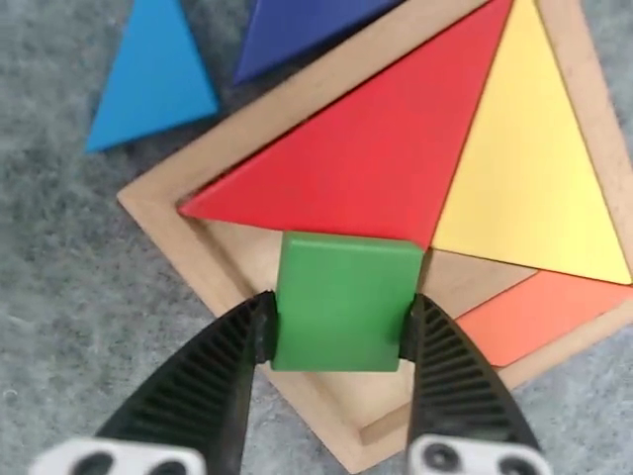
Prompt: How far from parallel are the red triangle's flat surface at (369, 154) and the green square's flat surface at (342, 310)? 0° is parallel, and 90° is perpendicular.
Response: 1°

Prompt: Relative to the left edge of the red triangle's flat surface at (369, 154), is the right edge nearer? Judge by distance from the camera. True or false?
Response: false

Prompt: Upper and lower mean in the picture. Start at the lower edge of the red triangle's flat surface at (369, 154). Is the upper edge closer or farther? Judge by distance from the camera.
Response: closer

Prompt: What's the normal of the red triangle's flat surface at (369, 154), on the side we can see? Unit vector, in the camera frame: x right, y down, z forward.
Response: (0.13, 0.33, -0.93)

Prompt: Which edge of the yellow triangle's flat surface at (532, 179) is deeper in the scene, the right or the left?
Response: right

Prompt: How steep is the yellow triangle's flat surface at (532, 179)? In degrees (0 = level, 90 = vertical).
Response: 1°

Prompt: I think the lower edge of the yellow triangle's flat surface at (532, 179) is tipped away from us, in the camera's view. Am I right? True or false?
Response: true

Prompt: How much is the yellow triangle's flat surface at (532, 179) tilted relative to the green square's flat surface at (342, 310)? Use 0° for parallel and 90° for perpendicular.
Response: 1°

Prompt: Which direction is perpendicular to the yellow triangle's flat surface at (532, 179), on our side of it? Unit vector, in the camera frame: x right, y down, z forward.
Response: (0.13, 0.33, -0.94)

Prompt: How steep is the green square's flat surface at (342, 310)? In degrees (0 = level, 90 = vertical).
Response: 2°

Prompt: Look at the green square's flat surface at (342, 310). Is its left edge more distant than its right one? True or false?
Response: false

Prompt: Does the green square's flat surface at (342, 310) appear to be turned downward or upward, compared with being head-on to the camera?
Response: down

